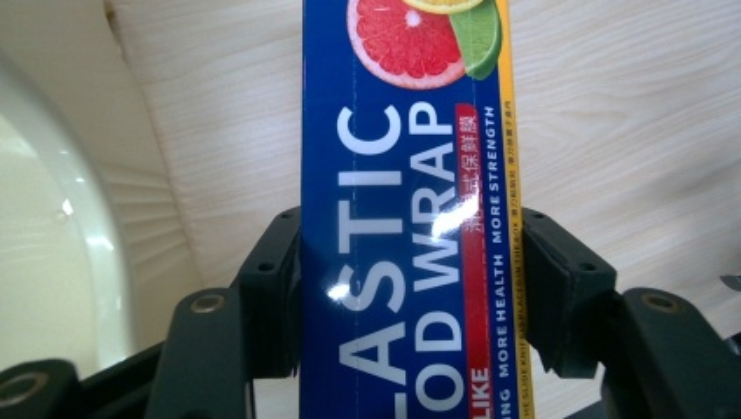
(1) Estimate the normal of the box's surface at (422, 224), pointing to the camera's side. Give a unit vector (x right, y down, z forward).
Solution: [0.05, -0.14, -0.99]
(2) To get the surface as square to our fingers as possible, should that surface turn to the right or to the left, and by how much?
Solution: turn it to the left by 3°
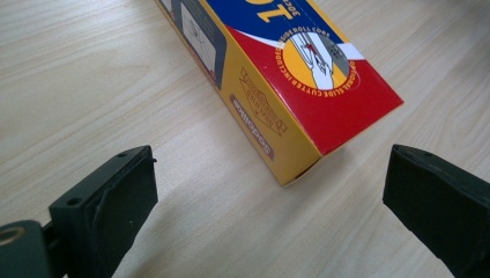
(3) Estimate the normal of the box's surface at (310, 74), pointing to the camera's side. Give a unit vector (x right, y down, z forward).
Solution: [0.19, -0.37, -0.91]
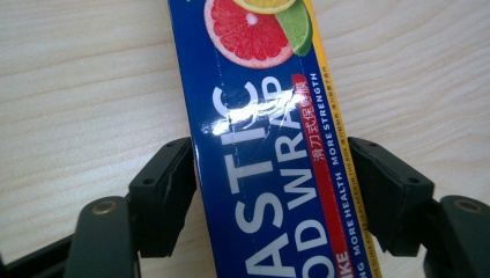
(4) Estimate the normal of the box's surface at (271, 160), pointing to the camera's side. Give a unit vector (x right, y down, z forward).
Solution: [0.17, -0.17, -0.97]
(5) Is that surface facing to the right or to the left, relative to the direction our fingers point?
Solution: to the right
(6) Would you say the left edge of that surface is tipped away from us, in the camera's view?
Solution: nope
